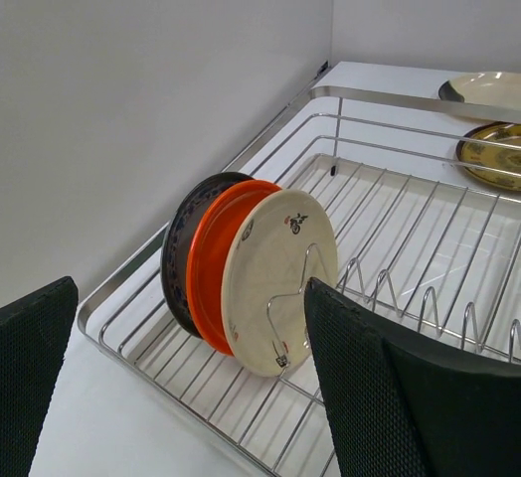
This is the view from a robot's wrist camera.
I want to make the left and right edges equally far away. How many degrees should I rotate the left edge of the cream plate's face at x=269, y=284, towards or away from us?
Turn it 51 degrees away from us.
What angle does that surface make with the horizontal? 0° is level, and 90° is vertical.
72 degrees.
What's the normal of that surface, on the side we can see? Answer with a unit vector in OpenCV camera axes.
(0.76, 0.04, -0.65)
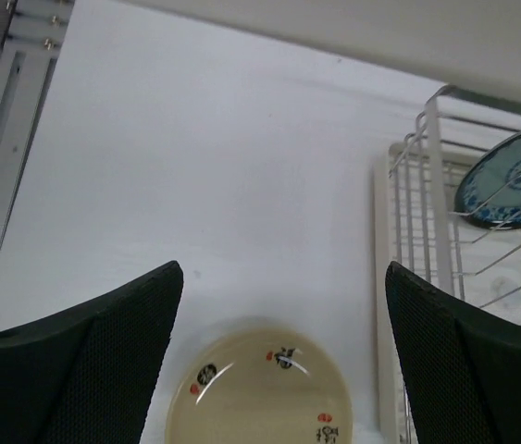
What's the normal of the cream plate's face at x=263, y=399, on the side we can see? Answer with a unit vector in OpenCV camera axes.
(0.17, -0.27, -0.95)
